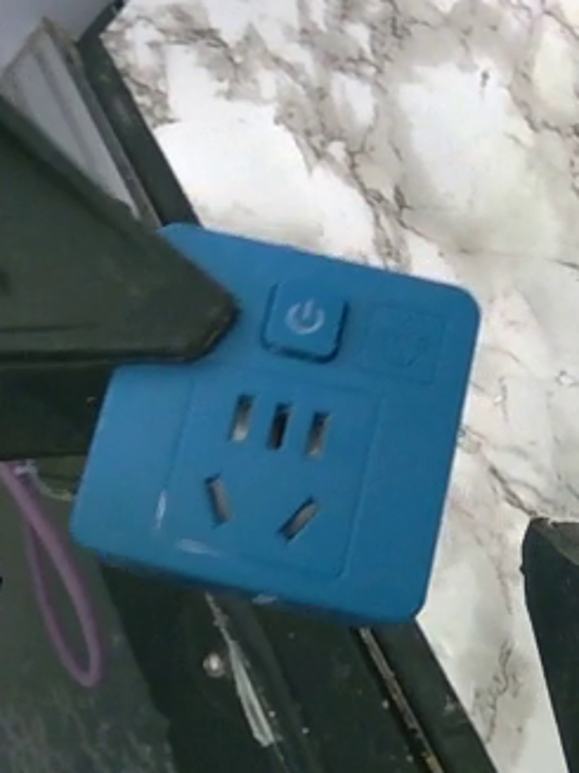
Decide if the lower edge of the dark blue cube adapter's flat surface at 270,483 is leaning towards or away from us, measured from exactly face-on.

towards

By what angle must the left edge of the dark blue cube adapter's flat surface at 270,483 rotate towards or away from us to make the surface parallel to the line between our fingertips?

turn it 1° away from us

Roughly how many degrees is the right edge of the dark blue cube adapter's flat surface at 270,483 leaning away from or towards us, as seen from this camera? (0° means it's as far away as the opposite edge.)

2° towards

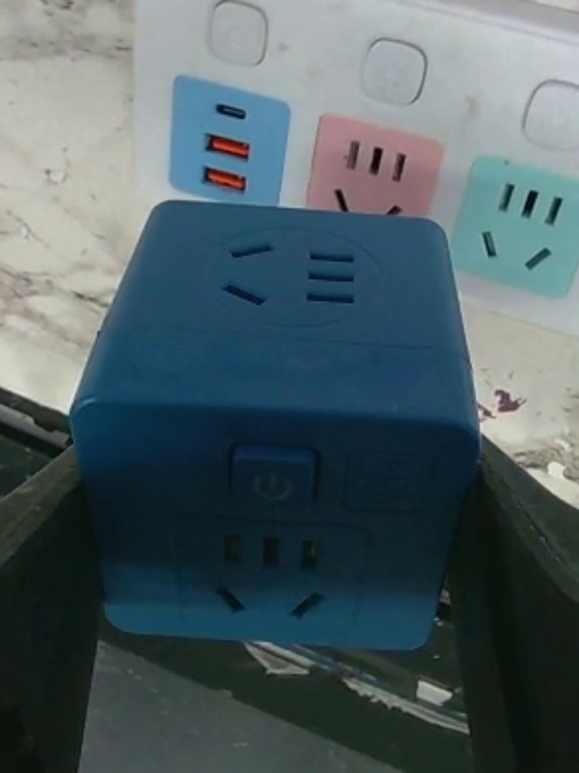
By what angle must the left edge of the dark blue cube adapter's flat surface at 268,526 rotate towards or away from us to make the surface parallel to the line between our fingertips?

turn it 1° towards us

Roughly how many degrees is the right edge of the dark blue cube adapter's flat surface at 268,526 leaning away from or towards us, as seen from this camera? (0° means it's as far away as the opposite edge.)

7° towards

